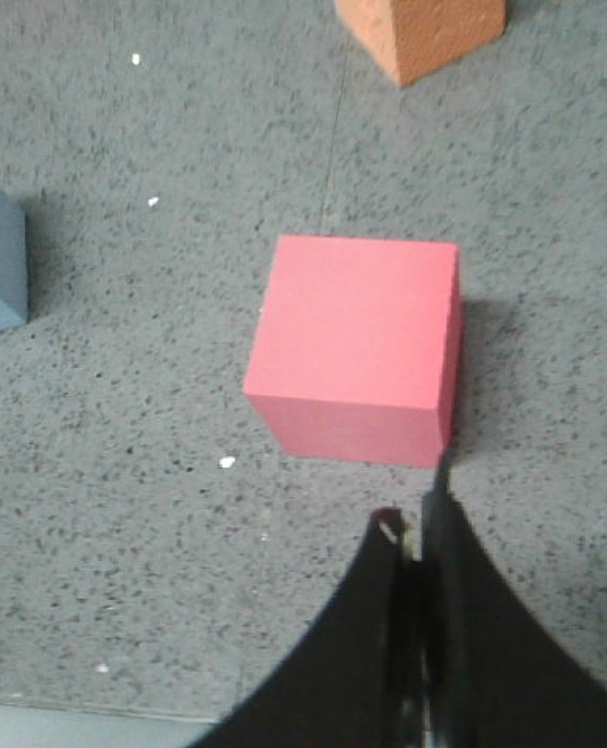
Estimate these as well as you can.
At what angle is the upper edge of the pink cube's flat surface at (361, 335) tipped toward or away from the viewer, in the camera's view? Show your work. Normal (right, down, forward): [-0.20, -0.40, -0.89]
Result: 27° away from the viewer
